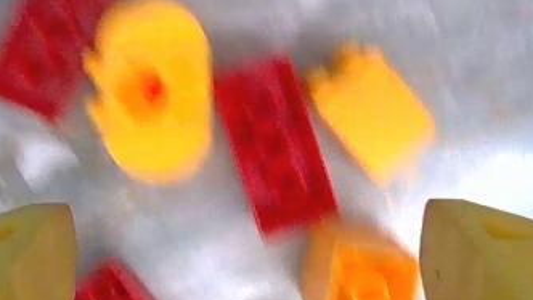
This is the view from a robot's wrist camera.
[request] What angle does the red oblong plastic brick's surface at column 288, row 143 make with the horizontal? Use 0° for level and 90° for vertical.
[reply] 2 degrees
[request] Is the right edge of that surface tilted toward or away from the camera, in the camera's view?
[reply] Away
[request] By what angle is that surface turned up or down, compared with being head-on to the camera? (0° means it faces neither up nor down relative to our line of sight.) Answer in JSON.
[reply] {"direction": "down", "degrees": 10}
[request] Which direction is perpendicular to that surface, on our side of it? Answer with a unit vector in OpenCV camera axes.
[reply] (0.13, 0.17, -0.98)
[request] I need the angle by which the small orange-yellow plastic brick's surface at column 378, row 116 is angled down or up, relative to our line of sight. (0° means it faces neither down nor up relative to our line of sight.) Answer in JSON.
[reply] {"direction": "down", "degrees": 7}
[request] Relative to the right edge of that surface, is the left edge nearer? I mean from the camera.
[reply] Yes
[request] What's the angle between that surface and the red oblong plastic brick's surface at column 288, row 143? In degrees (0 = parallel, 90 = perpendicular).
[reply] 1 degree
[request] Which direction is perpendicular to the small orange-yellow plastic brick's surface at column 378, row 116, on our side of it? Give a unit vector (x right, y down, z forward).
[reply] (0.15, 0.17, -0.97)
